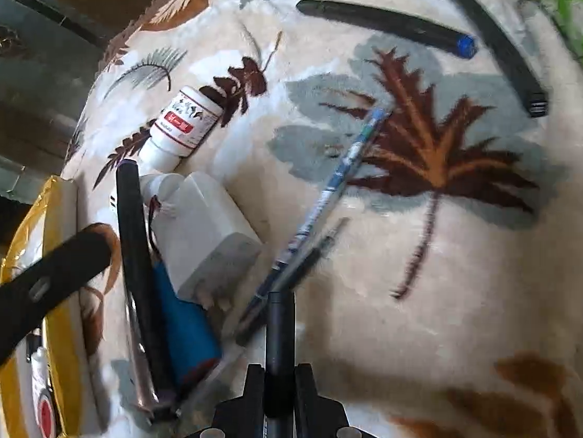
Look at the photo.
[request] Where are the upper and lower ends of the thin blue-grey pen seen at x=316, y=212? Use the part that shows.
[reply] x=388, y=107 and x=245, y=319
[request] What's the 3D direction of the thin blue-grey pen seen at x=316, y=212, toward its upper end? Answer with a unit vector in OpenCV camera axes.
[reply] x=0.55, y=-0.83, z=0.08
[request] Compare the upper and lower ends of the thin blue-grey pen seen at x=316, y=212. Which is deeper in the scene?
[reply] the upper end
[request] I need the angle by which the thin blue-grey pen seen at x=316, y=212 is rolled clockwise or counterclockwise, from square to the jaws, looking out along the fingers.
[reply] clockwise by 33 degrees
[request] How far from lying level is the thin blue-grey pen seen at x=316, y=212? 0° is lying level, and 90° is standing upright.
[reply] 1 degree
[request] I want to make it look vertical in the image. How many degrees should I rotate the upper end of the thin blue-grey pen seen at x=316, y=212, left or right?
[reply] turn it left by 34 degrees
